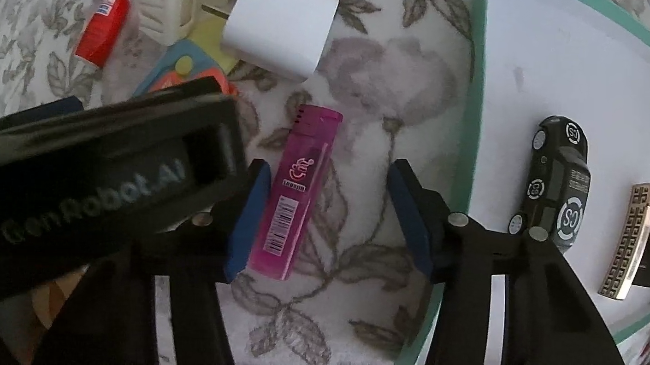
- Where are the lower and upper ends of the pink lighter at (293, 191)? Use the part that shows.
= (266, 276) and (321, 106)
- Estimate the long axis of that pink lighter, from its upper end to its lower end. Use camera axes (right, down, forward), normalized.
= x=-0.29, y=0.96, z=0.02
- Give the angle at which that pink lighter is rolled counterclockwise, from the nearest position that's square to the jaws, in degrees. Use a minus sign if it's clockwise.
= -20
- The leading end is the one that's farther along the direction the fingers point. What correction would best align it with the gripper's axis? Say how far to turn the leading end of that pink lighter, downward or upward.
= turn it 58 deg down
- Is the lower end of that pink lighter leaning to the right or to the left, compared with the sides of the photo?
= left
